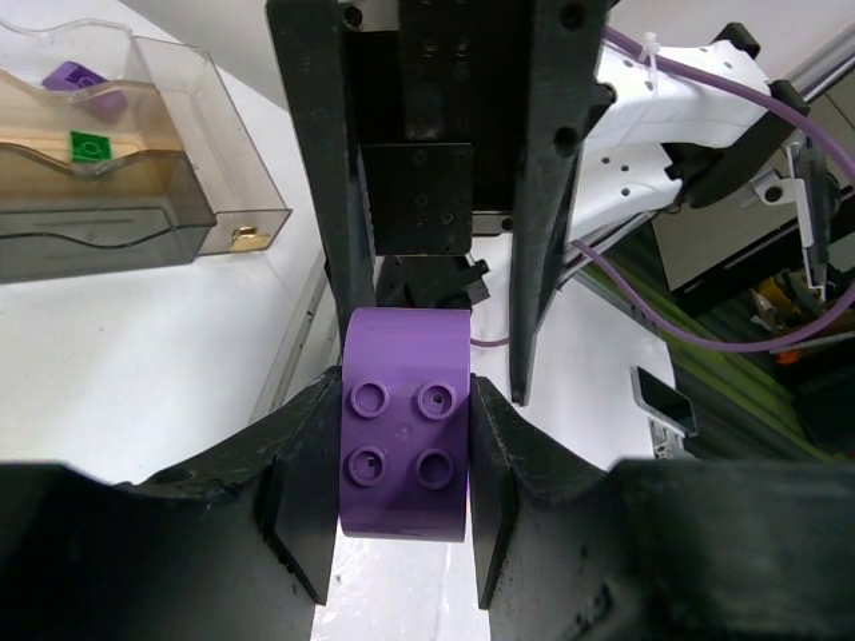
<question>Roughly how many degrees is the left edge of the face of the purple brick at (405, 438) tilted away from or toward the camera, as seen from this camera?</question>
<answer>Away from the camera by 4°</answer>
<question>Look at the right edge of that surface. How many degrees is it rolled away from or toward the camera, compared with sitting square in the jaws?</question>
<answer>Toward the camera by 2°</answer>
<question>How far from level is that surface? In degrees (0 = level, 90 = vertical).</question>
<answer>47°</answer>
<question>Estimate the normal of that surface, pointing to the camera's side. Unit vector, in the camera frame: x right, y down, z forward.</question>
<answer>(-0.04, -0.08, -1.00)</answer>
